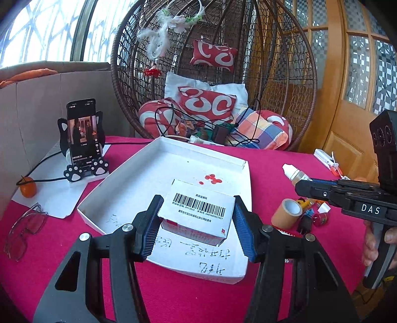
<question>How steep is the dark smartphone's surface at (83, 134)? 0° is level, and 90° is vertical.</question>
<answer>54 deg.</answer>
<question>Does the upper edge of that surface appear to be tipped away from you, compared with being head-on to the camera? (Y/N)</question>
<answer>Y</answer>
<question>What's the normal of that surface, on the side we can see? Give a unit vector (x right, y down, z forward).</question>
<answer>x=0.62, y=-0.08, z=-0.78</answer>
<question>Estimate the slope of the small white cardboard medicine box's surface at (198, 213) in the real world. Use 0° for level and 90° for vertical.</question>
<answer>19 deg.</answer>
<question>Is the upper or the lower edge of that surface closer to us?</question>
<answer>The lower edge.</answer>
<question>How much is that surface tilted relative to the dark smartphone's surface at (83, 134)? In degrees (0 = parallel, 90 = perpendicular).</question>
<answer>43 deg.</answer>
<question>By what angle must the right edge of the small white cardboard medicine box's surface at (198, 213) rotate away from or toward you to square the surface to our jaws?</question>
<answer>Turn it 5 deg toward me.</answer>
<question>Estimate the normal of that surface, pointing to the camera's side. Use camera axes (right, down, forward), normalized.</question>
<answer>x=0.11, y=-0.63, z=-0.77</answer>
